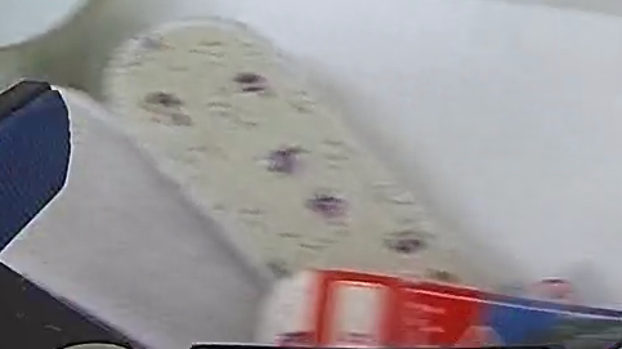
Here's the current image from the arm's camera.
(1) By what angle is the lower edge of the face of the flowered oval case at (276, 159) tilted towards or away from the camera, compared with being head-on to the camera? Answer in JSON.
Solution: {"direction": "towards", "degrees": 32}
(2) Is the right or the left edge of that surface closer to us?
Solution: the left edge
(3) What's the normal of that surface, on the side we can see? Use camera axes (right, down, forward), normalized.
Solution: (0.23, -0.51, -0.83)
